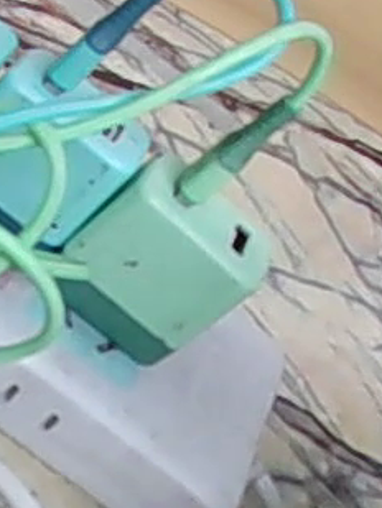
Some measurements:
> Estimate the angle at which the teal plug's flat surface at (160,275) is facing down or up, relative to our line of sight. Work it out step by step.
Normal (right, down, forward): [-0.25, 0.52, -0.82]
Result: down by 34 degrees
